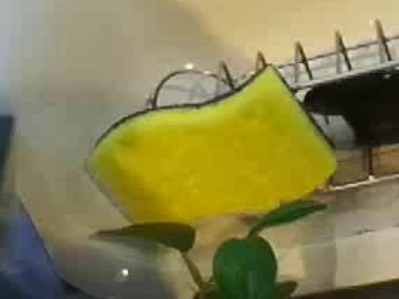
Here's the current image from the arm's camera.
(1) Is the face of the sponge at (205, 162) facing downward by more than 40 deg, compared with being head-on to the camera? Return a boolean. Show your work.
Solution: Normal (right, down, forward): (0.01, 0.45, -0.89)
Result: false
